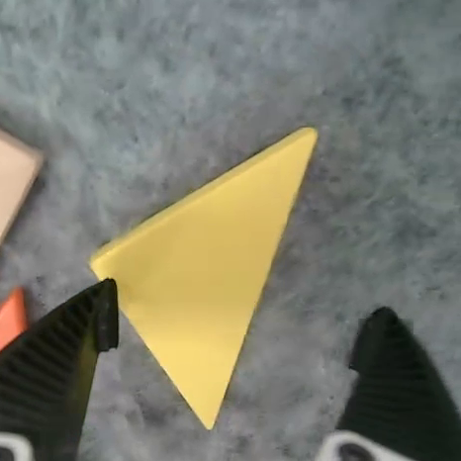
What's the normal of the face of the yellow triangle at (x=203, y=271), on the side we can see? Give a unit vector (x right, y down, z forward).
(0.23, 0.33, -0.92)
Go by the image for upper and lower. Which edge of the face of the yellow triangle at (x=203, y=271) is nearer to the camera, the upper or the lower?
upper
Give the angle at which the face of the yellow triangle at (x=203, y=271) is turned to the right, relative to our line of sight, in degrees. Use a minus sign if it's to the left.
11
